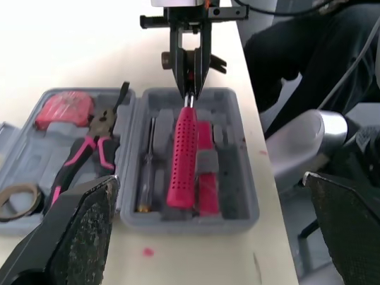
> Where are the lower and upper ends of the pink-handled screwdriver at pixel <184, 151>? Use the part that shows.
<180, 208> and <189, 94>
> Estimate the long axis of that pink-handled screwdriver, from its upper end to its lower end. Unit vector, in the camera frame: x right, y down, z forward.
x=-0.06, y=0.83, z=-0.55
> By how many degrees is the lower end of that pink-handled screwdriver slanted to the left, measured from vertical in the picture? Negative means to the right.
4
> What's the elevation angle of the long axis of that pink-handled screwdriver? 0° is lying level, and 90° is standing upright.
6 degrees
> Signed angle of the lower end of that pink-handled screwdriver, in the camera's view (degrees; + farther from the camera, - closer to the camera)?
-33
